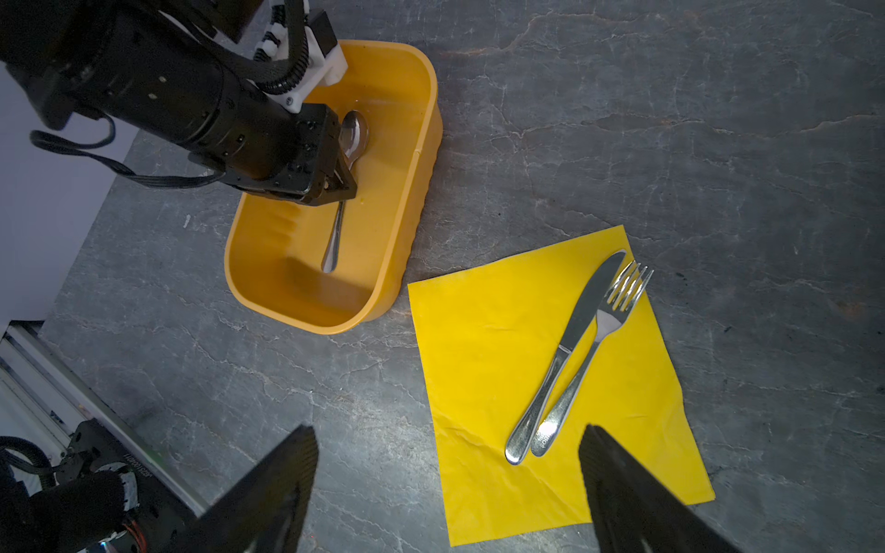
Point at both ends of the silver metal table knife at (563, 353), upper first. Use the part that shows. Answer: (616, 247) and (509, 462)
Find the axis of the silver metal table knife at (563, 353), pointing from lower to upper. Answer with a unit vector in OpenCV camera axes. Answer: x=0.49, y=-0.87, z=0.02
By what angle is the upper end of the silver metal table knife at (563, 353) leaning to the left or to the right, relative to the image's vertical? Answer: 26 degrees right
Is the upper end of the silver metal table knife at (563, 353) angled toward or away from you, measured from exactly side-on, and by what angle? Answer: 0 degrees
